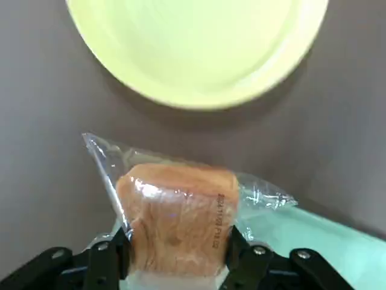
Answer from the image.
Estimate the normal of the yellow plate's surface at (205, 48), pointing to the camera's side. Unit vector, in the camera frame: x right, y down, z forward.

x=0.04, y=0.08, z=-1.00

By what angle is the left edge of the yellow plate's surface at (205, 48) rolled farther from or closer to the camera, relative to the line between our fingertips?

closer to the camera by 3 degrees

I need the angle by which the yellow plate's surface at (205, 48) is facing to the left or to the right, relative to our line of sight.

to the right by 5 degrees

